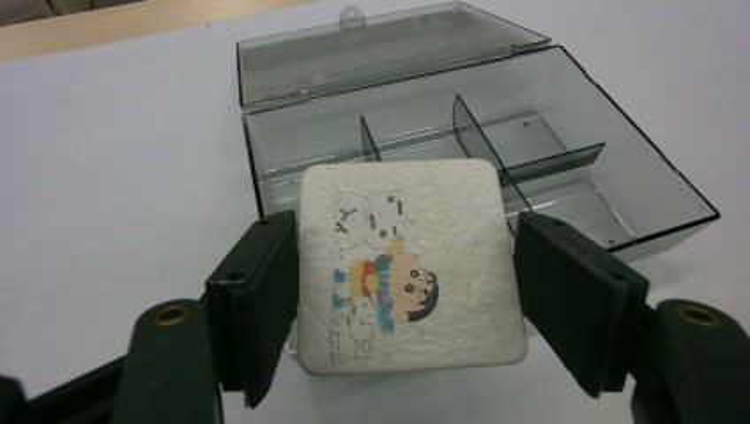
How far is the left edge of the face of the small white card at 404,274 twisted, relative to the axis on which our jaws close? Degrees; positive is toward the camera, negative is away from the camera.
1
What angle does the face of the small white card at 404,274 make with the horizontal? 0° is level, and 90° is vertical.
16°
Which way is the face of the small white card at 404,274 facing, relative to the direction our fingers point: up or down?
Up
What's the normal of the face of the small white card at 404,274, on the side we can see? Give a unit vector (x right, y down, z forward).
x=0.02, y=-0.28, z=-0.96
